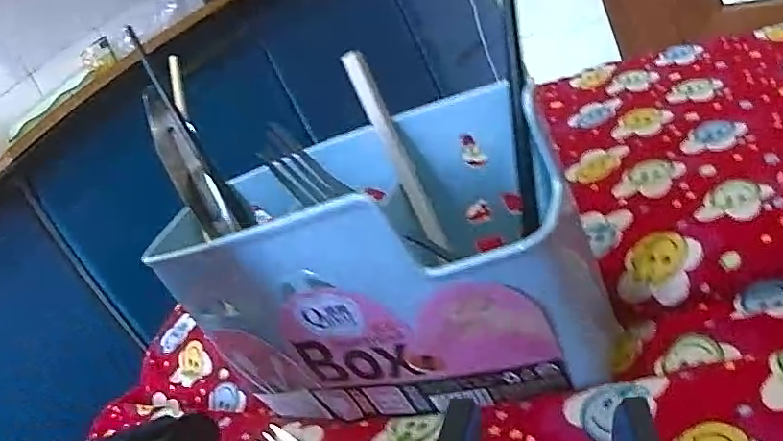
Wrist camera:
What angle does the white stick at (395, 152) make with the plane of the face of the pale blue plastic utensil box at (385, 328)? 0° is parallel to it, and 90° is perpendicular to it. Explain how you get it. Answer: Ends: upper (349, 51); lower (444, 252)
Axis, lower to upper (right, down, forward): x=-0.45, y=-0.89, z=-0.07
Other normal: x=-0.28, y=0.57, z=-0.78
Result: 19 degrees
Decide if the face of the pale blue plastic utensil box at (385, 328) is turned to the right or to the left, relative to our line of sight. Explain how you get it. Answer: Normal (right, down, forward): x=-0.28, y=0.57, z=-0.78
Result: left
